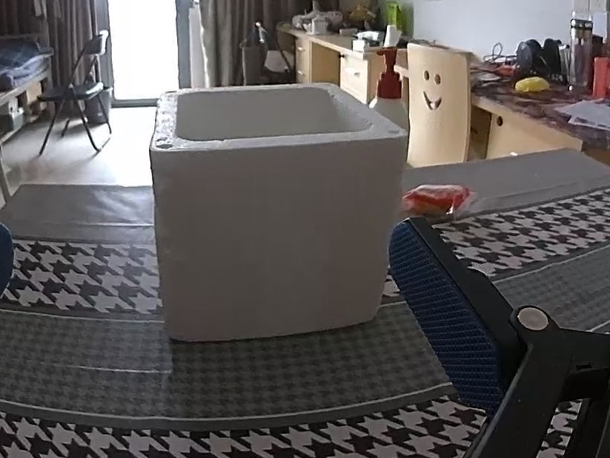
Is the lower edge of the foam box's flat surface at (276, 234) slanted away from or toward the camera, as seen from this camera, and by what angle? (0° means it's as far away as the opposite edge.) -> away by 31°
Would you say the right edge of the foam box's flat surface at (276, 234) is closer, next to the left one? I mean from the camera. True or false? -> false
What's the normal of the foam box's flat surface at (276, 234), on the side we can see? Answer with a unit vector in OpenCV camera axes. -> x=0.25, y=0.50, z=-0.83
